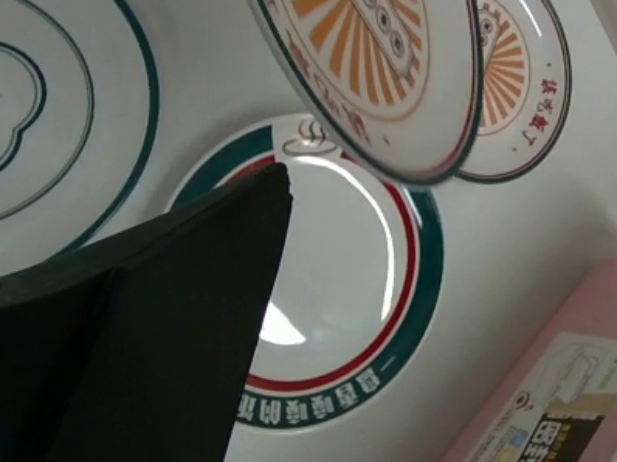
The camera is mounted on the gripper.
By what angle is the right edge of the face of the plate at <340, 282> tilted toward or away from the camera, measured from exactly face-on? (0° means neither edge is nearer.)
Away from the camera by 25 deg.

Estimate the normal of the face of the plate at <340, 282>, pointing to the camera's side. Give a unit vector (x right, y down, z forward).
(0.37, 0.05, -0.93)

